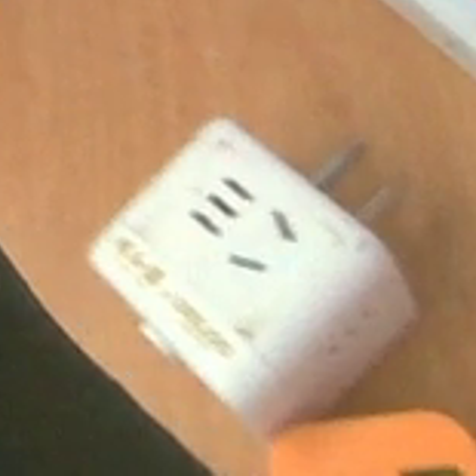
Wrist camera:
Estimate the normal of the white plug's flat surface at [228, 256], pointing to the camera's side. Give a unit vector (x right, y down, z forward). x=-0.18, y=-0.31, z=-0.93
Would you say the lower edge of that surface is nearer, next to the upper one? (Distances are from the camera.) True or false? True
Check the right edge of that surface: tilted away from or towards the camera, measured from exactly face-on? Towards
